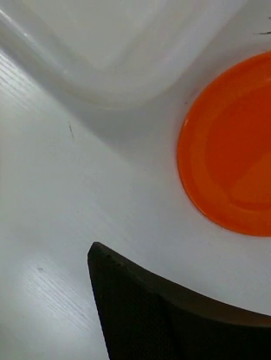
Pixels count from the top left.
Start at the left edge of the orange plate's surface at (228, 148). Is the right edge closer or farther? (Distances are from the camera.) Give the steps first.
Normal (right, down, forward): (0.20, 0.15, -0.97)
Result: Farther
